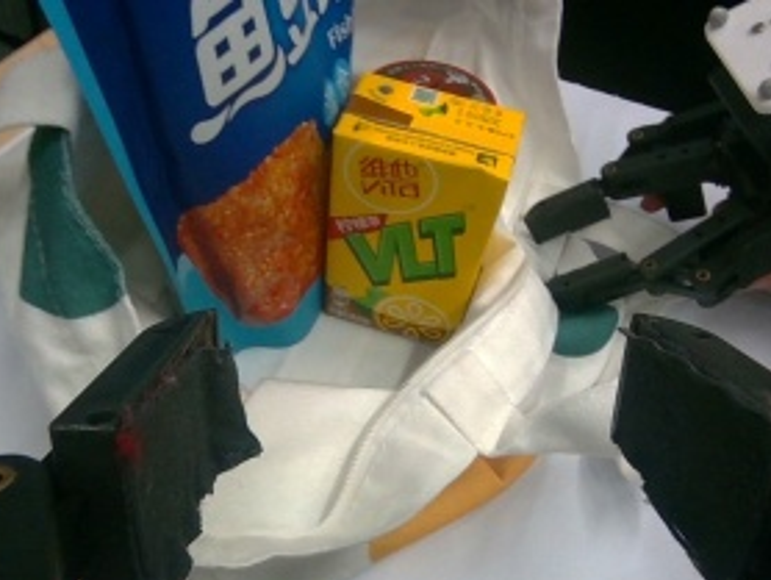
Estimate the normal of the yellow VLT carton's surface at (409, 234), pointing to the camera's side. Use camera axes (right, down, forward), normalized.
[-0.26, 0.71, -0.65]
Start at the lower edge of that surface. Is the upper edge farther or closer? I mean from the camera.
closer
